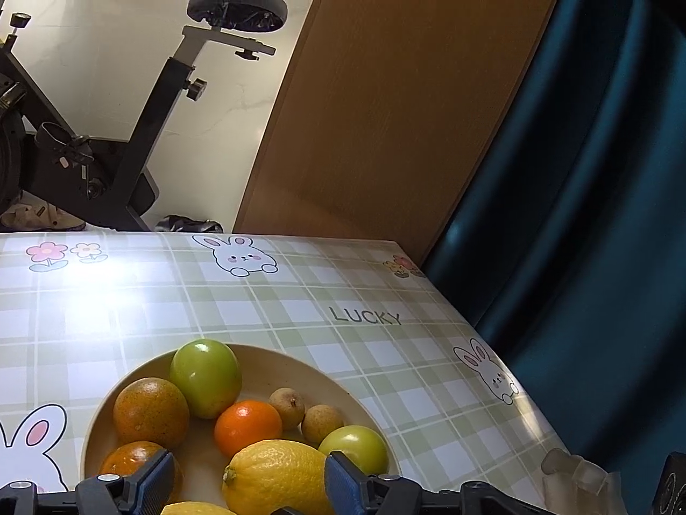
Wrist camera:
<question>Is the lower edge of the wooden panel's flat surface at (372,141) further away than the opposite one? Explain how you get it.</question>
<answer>Normal (right, down, forward): x=0.05, y=0.49, z=-0.87
Result: yes</answer>
